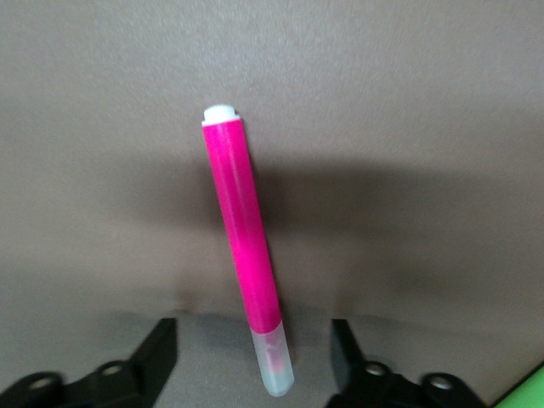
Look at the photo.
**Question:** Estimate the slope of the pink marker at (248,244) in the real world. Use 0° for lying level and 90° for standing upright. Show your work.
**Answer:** Ends: upper (215,105); lower (285,394)
Axis, lower to upper (right, down, forward): x=-0.19, y=-0.93, z=-0.31
Up: x=-0.02, y=0.31, z=-0.95
Result: 1°

